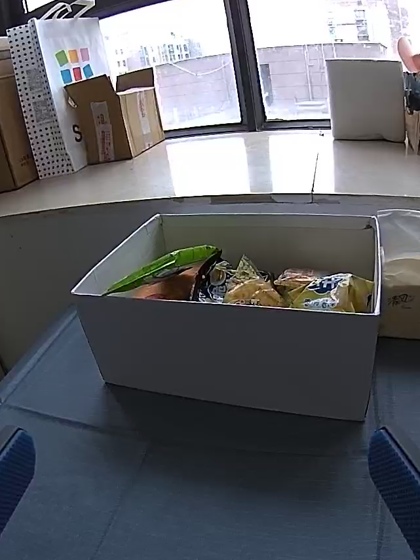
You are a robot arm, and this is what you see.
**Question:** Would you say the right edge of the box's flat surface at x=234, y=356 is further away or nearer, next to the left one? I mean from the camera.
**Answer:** nearer

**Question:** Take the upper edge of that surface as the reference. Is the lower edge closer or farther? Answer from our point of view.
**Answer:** farther

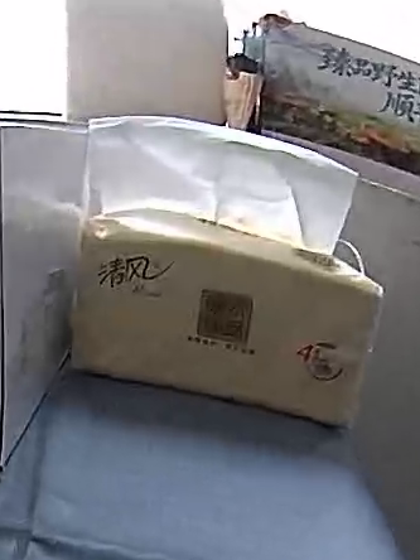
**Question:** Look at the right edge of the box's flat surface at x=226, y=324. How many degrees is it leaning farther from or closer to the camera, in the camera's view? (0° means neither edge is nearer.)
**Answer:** farther by 2 degrees

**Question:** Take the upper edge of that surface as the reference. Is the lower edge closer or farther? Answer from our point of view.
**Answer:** farther

